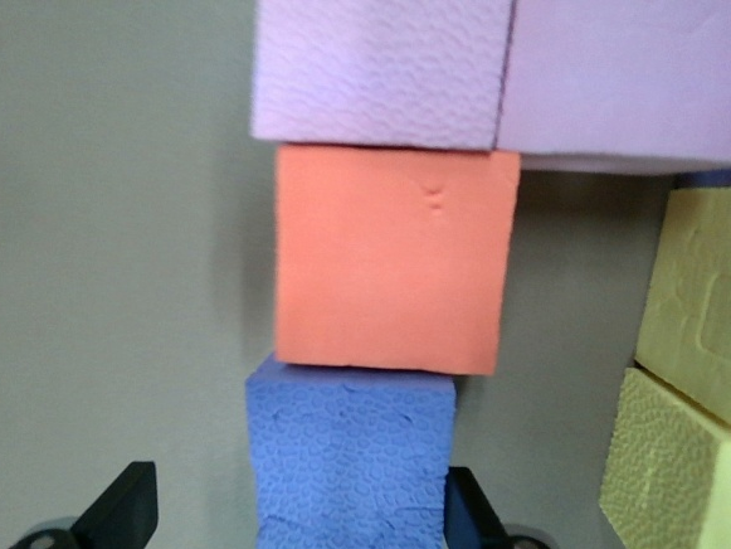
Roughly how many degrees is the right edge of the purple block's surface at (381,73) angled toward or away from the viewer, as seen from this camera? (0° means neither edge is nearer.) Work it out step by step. Normal (right, down, forward): x=-0.05, y=0.15, z=-0.99
Result: toward the viewer by 1°
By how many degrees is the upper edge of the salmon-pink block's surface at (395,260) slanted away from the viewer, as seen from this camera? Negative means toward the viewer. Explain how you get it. Normal (right, down, forward): x=-0.05, y=0.14, z=-0.99
Result: -6
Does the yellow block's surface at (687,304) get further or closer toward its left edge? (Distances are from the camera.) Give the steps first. Normal (right, down, forward): x=-1.00, y=-0.08, z=0.04
Result: further
